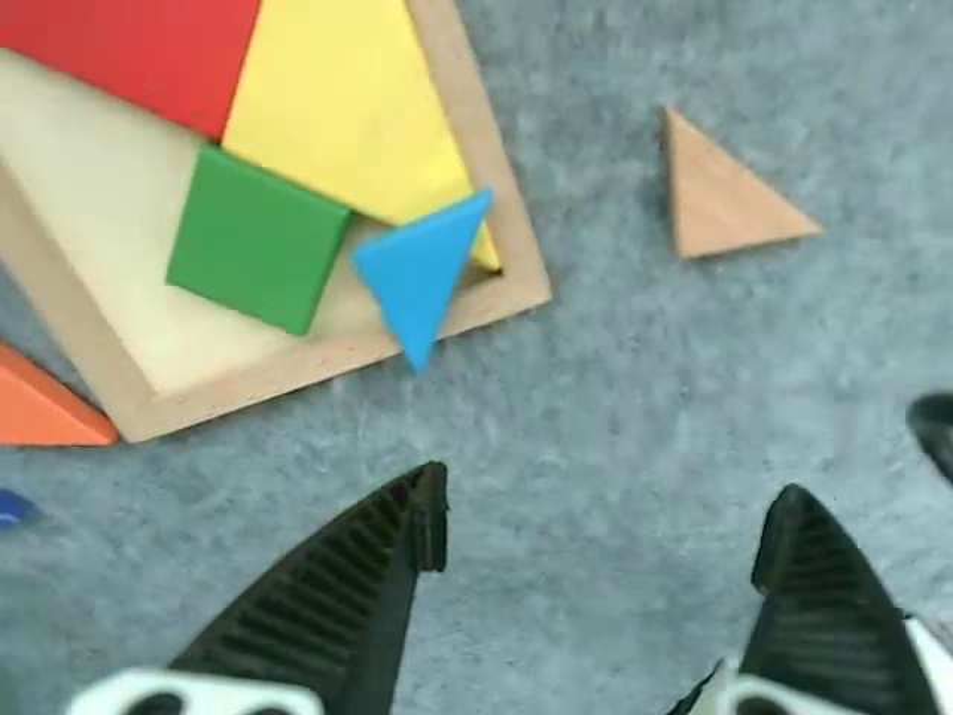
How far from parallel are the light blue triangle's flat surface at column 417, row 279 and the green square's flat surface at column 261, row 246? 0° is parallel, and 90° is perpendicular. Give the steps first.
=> Normal (right, down, forward): x=-0.03, y=0.47, z=-0.88
Other normal: x=-0.04, y=0.43, z=-0.90
Result: 3 degrees
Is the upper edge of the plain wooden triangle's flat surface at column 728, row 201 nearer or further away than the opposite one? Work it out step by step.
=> Normal (right, down, forward): x=-0.02, y=0.41, z=-0.91
Result: Nearer
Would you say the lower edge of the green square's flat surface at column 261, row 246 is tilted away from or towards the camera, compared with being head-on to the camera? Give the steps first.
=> Normal (right, down, forward): x=-0.04, y=0.43, z=-0.90
Result: Away
